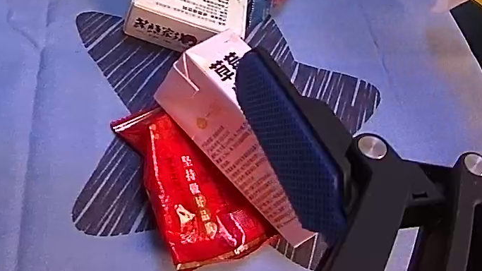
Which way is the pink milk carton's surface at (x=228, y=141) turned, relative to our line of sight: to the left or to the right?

Left.

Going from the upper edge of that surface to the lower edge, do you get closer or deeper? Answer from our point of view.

Deeper.

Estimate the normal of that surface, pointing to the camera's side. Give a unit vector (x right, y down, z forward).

x=-0.48, y=0.41, z=-0.77

